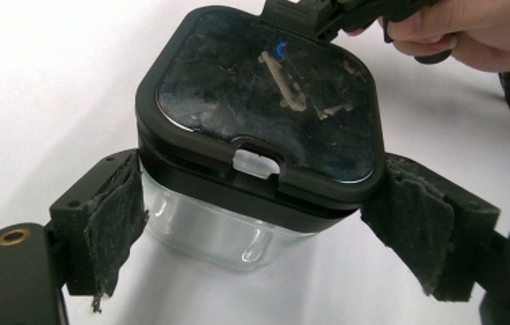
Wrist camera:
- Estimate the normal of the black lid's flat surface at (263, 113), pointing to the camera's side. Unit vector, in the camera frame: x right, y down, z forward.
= [0.25, -0.51, -0.82]
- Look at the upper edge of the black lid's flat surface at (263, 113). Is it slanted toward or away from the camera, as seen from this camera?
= Away
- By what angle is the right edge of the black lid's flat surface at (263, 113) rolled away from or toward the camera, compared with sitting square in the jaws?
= Away by 9°
